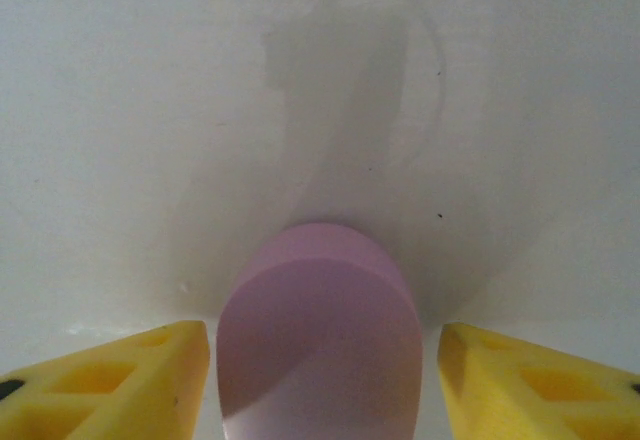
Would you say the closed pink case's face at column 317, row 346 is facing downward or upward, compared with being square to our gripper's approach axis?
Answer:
up
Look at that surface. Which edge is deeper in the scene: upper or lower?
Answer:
lower
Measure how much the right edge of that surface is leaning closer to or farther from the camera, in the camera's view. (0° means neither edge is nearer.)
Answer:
0°
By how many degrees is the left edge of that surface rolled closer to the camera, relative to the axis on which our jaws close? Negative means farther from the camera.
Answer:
1
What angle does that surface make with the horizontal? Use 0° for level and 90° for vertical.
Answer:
8°
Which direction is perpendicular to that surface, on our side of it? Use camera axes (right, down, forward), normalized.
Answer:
[0.00, 0.23, -0.97]
